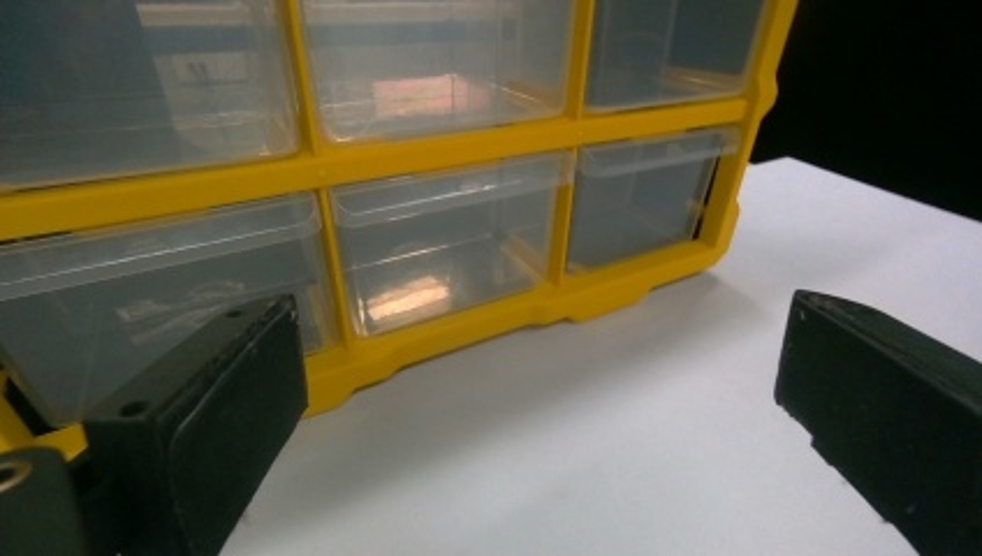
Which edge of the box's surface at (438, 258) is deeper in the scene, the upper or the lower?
Lower.
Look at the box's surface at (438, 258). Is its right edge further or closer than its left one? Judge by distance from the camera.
Further.
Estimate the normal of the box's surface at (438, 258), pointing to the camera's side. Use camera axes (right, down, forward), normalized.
x=0.48, y=0.46, z=-0.75
